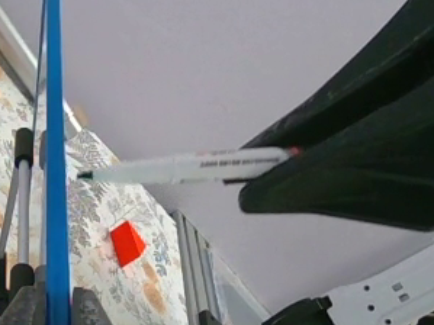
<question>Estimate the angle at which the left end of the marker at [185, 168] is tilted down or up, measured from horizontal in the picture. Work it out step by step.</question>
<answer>Ends: left [79, 178]; right [298, 158]
Result: 5° down</answer>
